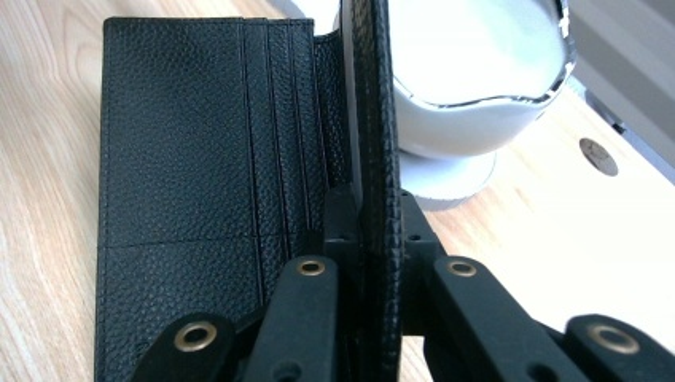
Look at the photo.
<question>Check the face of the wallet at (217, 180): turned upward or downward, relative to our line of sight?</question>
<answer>upward</answer>
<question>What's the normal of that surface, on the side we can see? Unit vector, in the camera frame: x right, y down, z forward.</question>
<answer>(0.13, -0.23, -0.97)</answer>
